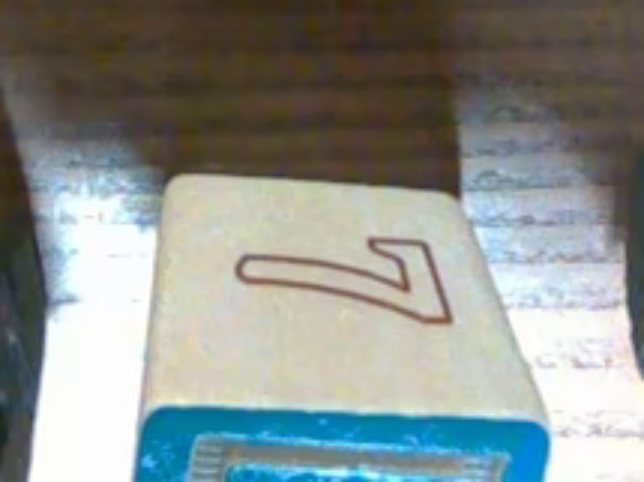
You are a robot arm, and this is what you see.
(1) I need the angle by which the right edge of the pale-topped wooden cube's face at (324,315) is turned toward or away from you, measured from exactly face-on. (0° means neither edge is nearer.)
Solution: Away by 10 degrees.
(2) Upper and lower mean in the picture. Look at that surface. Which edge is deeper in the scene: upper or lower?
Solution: Upper.
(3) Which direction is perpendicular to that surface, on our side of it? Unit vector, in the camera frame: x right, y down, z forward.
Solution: x=0.11, y=-0.79, z=-0.61
